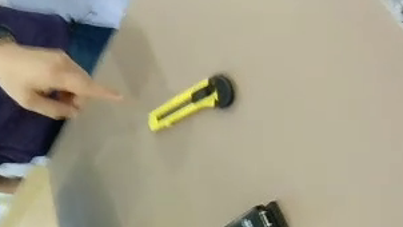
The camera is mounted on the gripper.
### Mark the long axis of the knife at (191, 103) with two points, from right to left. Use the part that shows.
(234, 83) and (147, 123)

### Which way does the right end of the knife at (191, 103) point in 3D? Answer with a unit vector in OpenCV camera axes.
(0.63, -0.27, -0.73)

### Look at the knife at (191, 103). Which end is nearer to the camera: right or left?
Right.

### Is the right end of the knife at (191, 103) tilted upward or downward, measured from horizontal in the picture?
Up.

